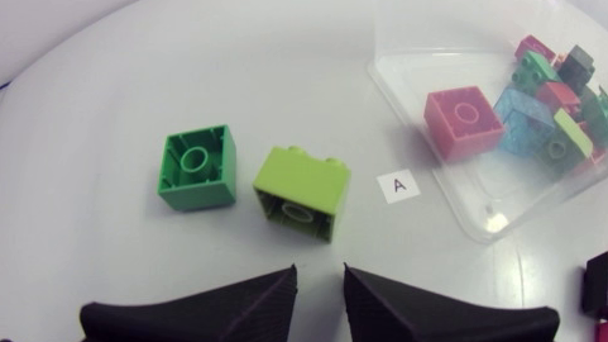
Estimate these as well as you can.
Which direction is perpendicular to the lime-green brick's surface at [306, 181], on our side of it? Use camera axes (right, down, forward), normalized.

[-0.07, -0.48, -0.88]

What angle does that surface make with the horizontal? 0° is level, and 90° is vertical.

3°

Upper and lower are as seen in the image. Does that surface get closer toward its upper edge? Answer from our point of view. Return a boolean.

false

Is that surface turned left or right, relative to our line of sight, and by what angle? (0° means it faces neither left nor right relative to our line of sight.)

4° left

